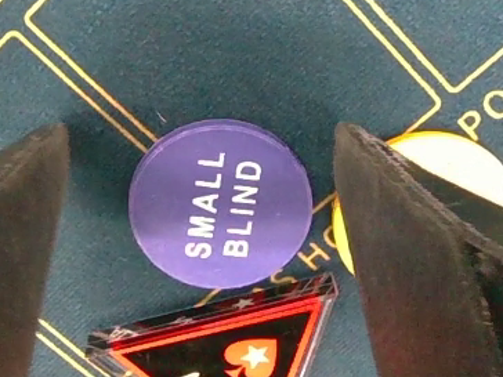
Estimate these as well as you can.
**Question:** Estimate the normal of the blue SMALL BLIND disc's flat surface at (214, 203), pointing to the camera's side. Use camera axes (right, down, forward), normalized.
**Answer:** x=0.07, y=0.47, z=-0.88

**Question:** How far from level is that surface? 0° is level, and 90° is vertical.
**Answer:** 1°

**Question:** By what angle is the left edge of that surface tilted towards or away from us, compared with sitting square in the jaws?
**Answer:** 0°

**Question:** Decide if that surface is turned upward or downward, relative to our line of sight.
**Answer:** down

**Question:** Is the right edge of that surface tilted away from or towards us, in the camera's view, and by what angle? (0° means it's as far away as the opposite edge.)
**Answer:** 1° away

